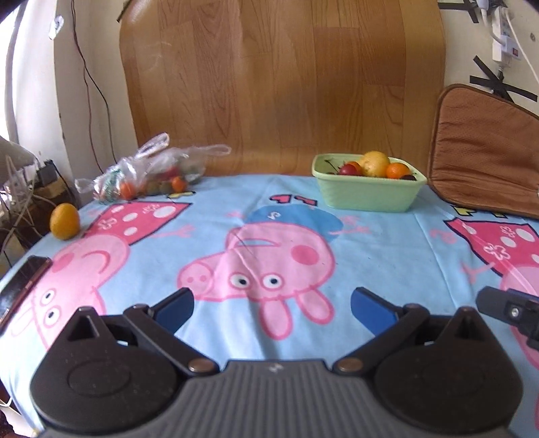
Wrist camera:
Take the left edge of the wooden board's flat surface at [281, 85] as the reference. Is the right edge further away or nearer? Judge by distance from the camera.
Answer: nearer
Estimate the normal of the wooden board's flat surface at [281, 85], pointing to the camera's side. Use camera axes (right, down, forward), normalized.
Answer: (-0.27, 0.54, -0.80)
